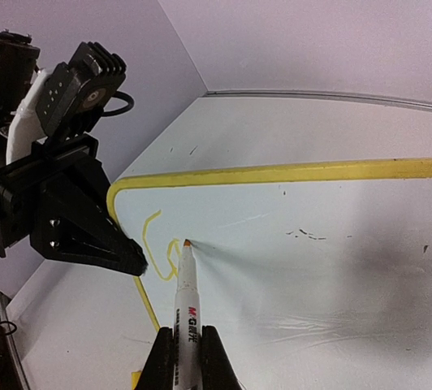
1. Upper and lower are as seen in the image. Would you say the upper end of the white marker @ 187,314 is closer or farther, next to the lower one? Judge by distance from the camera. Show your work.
Ends: upper 187,240; lower 187,389
Axis, lower to upper (right, down, forward): [-0.09, -0.42, 0.90]
Result: farther
